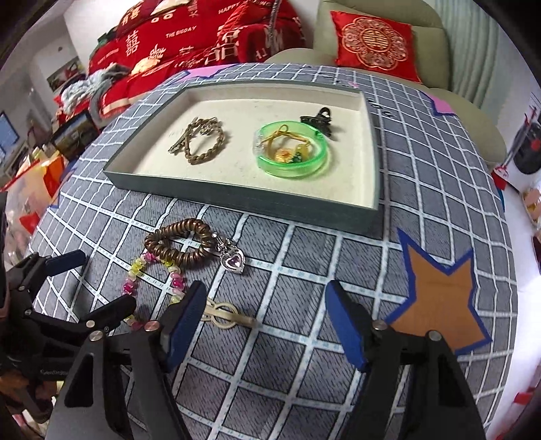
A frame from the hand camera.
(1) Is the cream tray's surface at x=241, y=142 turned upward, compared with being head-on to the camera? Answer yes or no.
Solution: Yes
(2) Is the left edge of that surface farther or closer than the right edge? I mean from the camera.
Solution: Farther
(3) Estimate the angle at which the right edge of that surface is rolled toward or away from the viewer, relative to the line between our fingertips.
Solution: Toward by 6°
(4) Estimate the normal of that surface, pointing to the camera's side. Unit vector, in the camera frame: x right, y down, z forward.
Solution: [-0.08, -0.52, -0.85]
